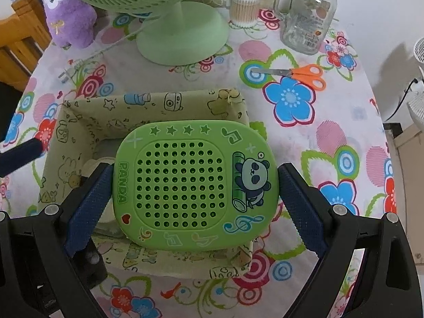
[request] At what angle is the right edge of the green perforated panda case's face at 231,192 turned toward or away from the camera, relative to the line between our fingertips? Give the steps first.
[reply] Normal (right, down, forward): (0.07, -0.21, -0.98)
Line between the fingertips: (1.00, -0.01, 0.08)
Result: 0°.
